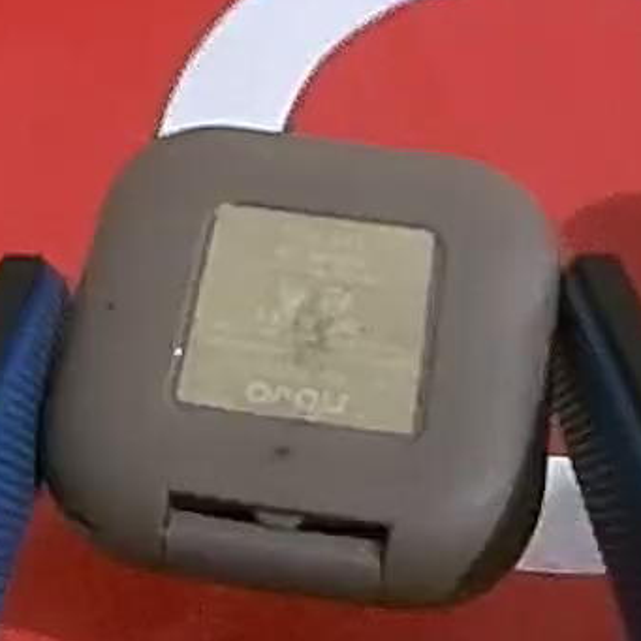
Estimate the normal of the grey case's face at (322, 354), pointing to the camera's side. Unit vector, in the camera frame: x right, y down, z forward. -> (0.05, -0.39, -0.92)
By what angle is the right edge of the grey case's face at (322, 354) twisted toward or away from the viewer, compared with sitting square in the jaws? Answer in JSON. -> {"direction": "away", "degrees": 1}
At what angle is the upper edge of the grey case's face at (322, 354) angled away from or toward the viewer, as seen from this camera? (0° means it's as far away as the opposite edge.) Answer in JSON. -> {"direction": "away", "degrees": 21}
